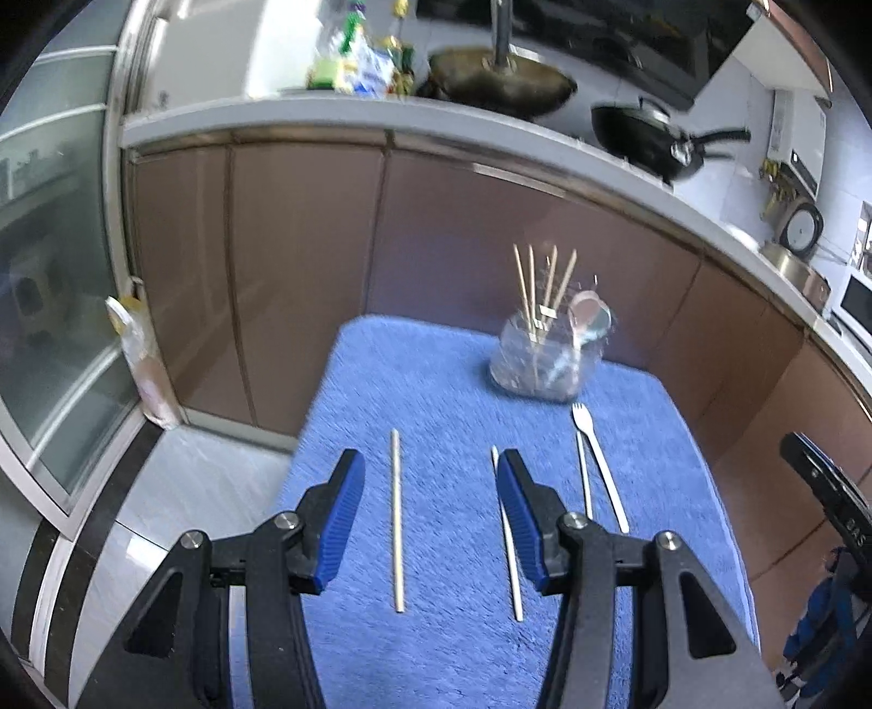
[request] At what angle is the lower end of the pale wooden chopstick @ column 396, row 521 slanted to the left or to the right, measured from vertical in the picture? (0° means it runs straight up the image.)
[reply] 1 degree to the right
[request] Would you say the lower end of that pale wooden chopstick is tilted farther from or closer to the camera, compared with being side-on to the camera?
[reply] closer to the camera
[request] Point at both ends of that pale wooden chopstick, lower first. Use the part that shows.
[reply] column 400, row 612 and column 395, row 429
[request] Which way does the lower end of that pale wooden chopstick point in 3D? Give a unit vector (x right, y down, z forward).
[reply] (0.09, 0.59, -0.80)
